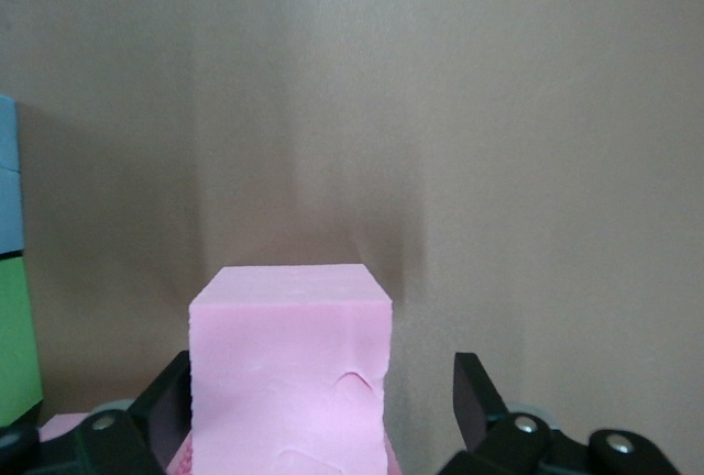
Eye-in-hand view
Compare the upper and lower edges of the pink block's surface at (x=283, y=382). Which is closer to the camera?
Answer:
Upper.
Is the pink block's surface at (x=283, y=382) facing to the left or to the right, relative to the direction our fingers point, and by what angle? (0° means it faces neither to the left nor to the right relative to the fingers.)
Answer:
Right by 7°.
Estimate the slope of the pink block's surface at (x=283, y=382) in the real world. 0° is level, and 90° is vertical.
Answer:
1°.
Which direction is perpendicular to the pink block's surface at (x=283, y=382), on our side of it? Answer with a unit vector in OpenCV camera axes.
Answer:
x=0.11, y=0.12, z=-0.99
